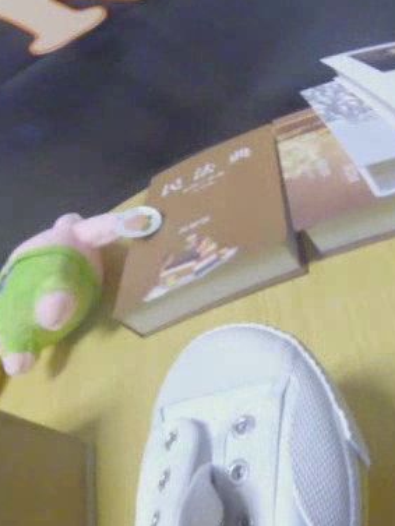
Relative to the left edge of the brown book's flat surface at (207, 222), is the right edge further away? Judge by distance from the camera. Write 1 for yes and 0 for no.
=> 0
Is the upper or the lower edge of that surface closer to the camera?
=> The lower edge.
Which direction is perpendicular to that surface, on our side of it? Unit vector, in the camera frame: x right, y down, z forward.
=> (-0.58, -0.62, -0.53)
